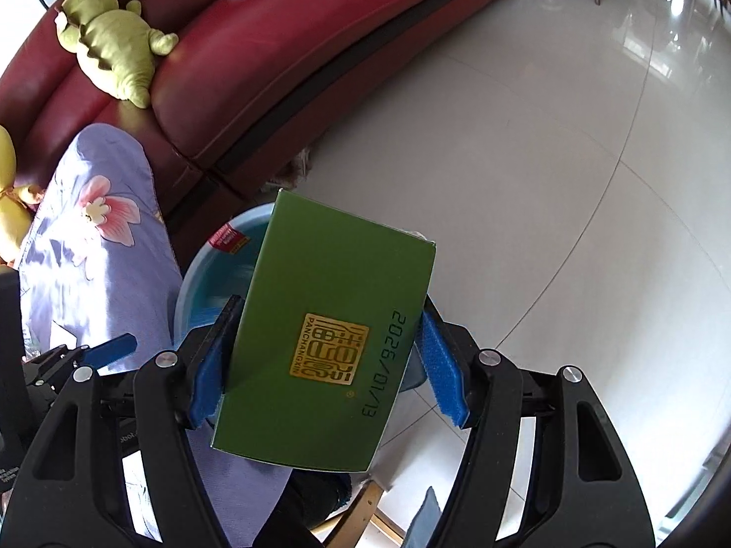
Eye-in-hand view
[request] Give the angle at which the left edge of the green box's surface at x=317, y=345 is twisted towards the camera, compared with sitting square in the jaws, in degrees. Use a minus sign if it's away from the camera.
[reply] 11
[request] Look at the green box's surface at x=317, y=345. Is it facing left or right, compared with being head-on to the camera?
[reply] right
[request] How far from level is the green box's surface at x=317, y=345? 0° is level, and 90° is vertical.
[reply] 33 deg
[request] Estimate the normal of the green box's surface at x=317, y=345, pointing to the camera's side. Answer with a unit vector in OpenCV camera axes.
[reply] x=0.31, y=-0.06, z=-0.95
